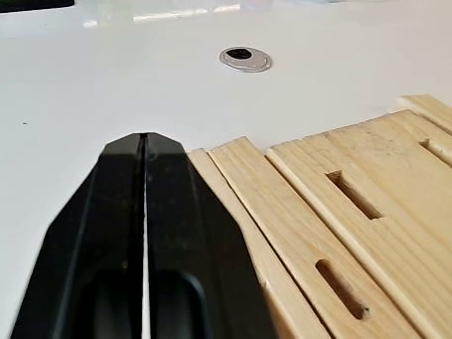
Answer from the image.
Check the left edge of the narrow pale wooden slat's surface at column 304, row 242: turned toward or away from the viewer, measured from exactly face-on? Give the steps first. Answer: Normal (right, down, forward): [0.21, -0.67, -0.71]
Result: Toward the viewer.
